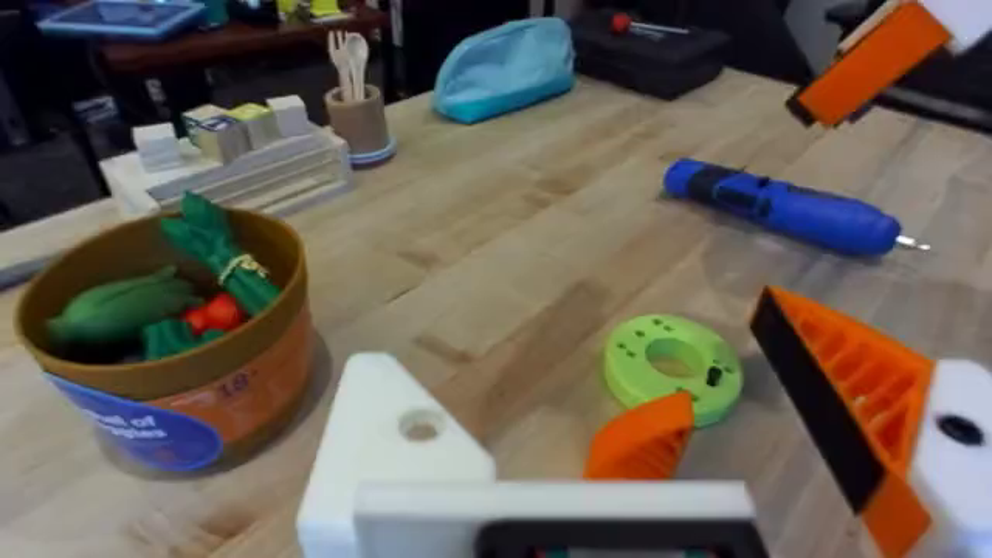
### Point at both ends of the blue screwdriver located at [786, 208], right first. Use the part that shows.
[927, 251] and [666, 172]

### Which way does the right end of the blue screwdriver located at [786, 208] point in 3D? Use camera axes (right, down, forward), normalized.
(0.79, 0.38, -0.48)

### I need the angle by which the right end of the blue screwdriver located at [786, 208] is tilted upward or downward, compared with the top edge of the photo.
Down by 17°

